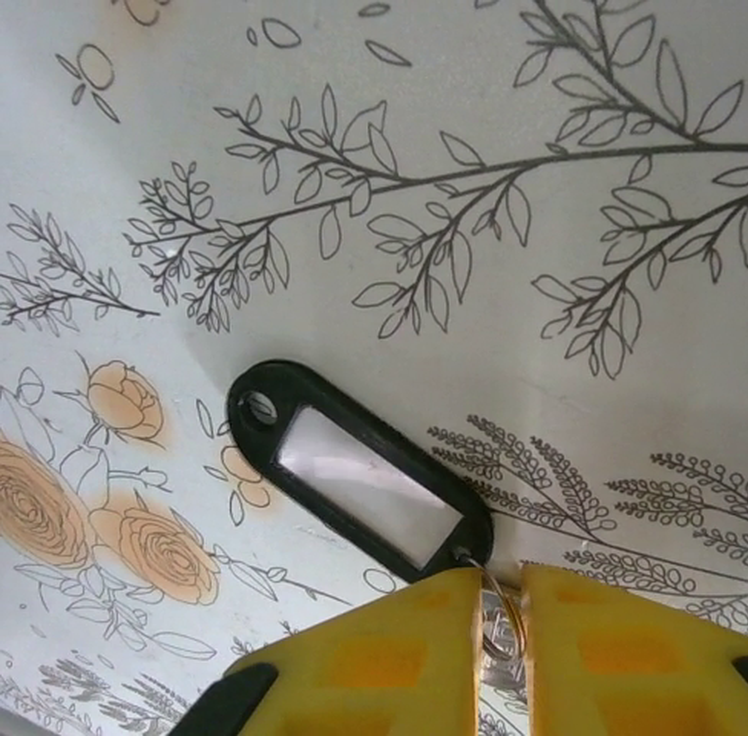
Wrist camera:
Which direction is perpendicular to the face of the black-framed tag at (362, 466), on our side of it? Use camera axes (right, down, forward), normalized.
x=-0.49, y=0.48, z=-0.73
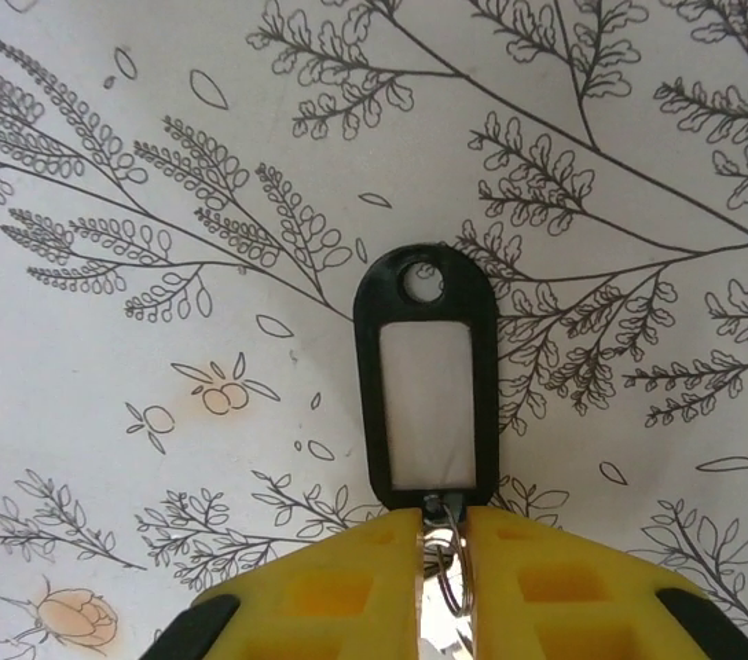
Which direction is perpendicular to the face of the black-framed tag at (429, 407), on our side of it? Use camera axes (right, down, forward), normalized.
x=-0.23, y=0.27, z=-0.93
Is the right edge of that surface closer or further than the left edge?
closer
